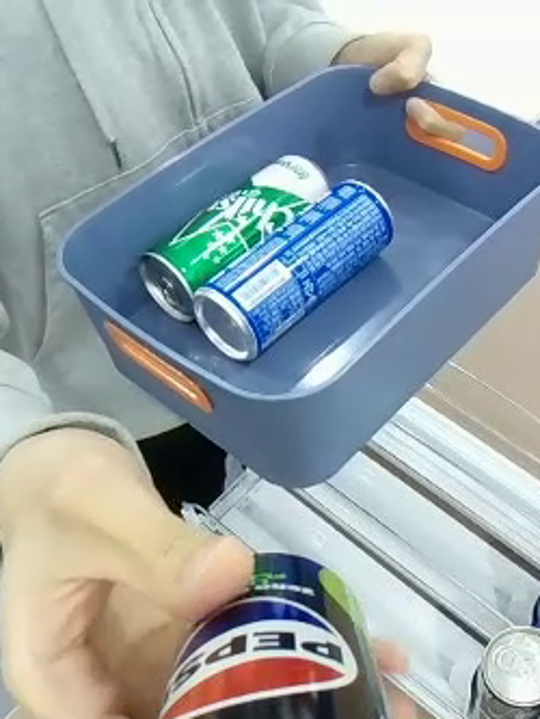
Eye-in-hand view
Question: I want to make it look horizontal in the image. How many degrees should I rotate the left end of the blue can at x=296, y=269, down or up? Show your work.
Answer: Ends: left x=210, y=340; right x=382, y=200
Result: turn it 39 degrees up

